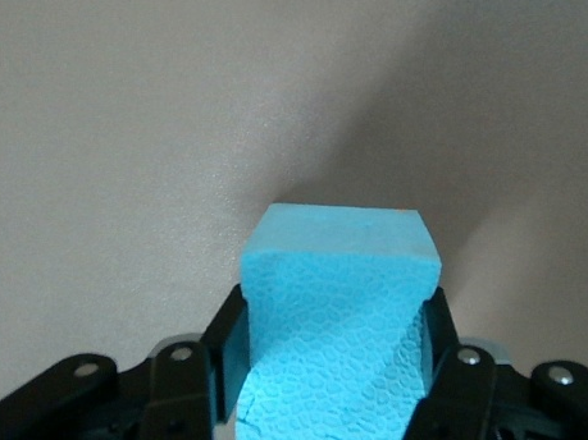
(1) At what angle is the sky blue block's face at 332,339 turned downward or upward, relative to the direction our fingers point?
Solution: 1 deg down
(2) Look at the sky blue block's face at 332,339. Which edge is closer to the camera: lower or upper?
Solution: upper
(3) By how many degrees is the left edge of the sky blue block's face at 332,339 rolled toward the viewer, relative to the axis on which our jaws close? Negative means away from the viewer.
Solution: 2
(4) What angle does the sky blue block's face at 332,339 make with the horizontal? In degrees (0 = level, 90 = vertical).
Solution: 4 deg
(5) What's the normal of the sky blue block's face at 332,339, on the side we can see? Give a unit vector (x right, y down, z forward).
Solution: (-0.11, 0.27, -0.96)
